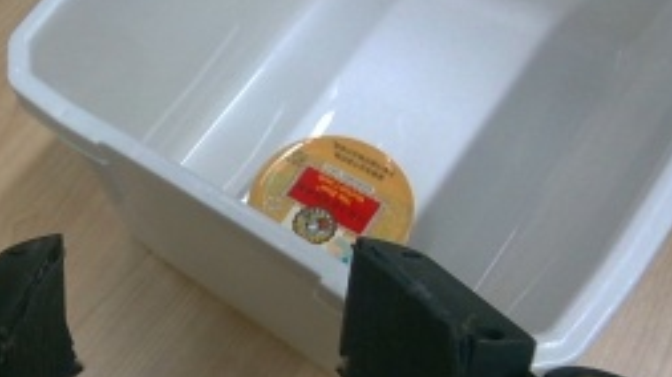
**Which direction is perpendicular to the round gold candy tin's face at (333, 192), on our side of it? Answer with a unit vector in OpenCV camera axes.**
[0.07, -0.46, -0.89]

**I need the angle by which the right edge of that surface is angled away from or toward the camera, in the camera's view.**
away from the camera by 5°

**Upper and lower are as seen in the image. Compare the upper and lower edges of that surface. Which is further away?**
the upper edge

